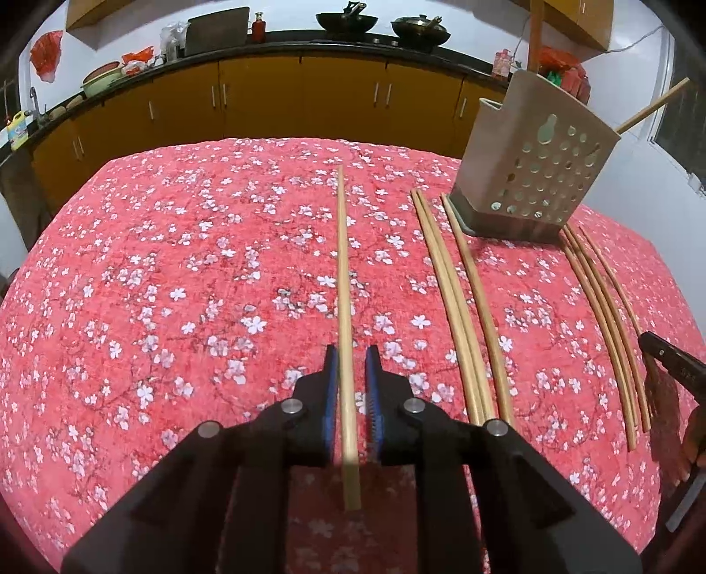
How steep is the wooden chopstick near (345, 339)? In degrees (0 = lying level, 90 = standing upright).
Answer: 2 degrees
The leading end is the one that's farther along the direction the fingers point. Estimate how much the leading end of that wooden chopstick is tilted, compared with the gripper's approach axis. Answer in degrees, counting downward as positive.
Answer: -34
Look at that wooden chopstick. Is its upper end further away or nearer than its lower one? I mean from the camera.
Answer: further away
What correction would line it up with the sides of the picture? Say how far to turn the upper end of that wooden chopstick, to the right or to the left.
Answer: turn it 2 degrees to the right
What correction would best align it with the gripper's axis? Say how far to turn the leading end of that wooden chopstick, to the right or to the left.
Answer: turn it 3 degrees to the right
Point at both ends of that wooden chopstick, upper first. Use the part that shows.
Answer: (340, 165) and (352, 510)
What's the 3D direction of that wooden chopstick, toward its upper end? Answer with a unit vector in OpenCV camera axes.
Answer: (-0.05, -0.76, 0.65)
